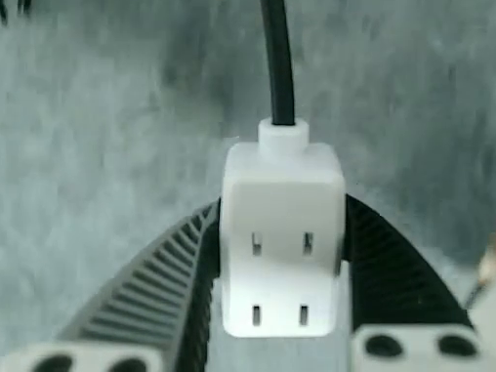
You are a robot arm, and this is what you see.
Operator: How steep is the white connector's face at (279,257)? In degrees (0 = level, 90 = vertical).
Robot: 5°.
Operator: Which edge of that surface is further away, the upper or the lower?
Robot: Lower.
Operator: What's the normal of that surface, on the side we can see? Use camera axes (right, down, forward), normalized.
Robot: x=-0.08, y=0.39, z=-0.92
